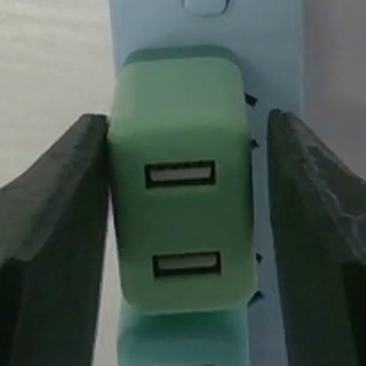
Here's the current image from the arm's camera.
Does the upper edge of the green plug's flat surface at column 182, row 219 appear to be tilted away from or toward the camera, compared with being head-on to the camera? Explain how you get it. Normal (right, down, forward): x=0.01, y=0.40, z=-0.92
Result: Toward
